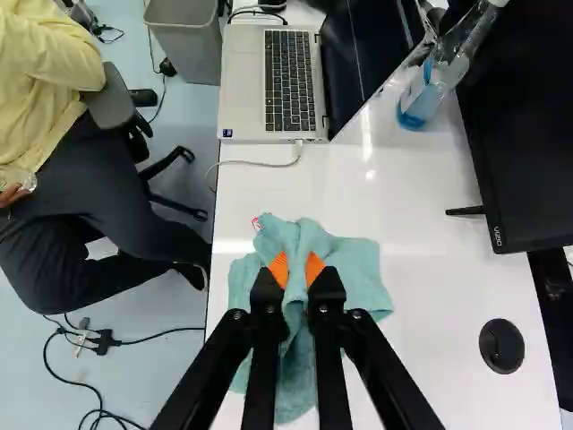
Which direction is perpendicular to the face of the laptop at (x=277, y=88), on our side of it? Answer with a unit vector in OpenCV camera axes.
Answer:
[0.02, -0.28, -0.96]
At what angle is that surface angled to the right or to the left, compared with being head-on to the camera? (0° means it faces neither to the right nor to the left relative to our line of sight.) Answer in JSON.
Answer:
{"direction": "none", "degrees": 0}
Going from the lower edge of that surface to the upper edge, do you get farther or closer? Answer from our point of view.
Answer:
Farther.
